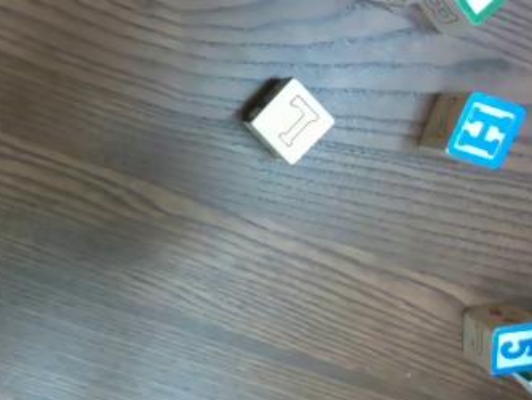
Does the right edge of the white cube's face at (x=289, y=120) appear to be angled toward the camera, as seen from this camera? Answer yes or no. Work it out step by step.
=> Normal (right, down, forward): [0.17, 0.18, -0.97]
Result: No.
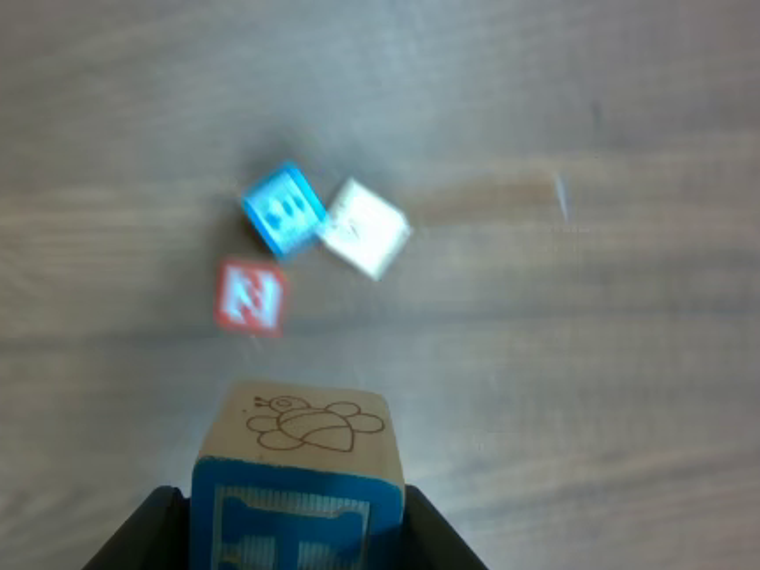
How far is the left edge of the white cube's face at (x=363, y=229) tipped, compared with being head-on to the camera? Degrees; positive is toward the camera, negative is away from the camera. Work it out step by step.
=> Normal (right, down, forward): [0.14, 0.17, -0.97]
Result: 6
